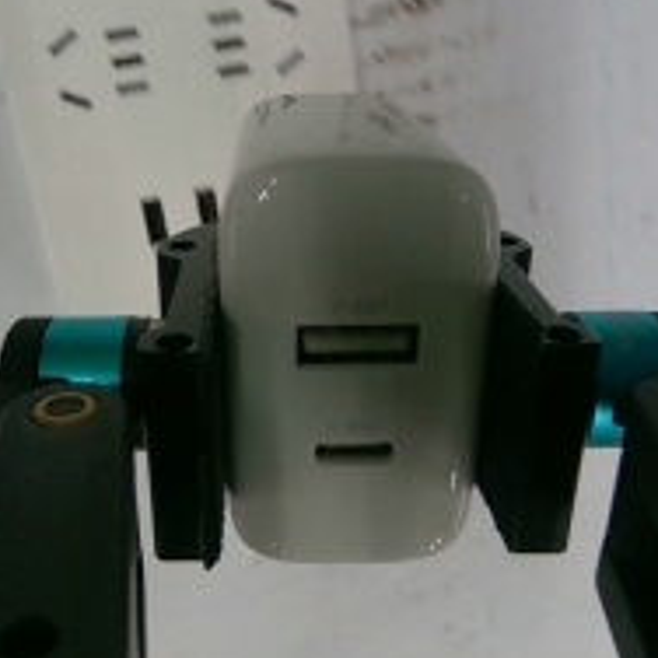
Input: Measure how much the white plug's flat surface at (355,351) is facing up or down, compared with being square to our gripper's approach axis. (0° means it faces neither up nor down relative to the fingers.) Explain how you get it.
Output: Normal (right, down, forward): x=0.09, y=0.34, z=-0.94
Fingers: x=-0.09, y=-0.35, z=0.93
Result: 0 deg
